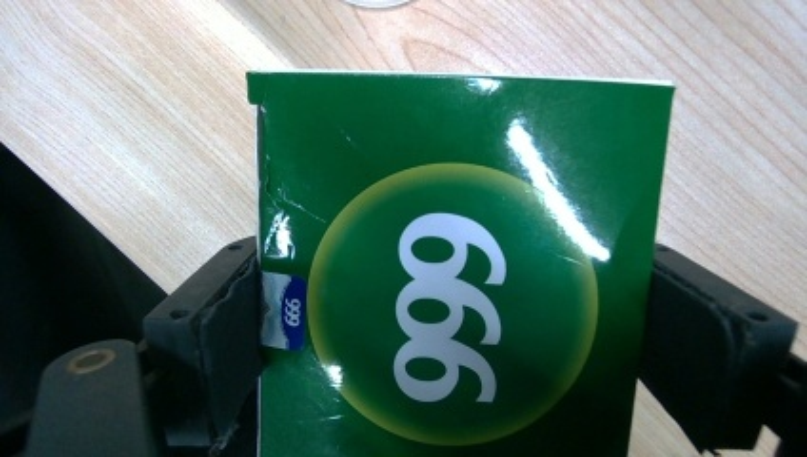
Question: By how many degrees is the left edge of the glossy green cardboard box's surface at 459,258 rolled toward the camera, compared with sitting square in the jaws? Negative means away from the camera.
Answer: -4

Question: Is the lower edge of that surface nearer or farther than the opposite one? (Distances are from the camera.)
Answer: Farther.

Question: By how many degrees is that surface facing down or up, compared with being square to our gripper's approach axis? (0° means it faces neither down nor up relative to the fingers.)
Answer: Up by 10 degrees.

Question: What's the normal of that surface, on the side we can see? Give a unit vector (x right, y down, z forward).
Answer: x=-0.07, y=0.14, z=-0.99

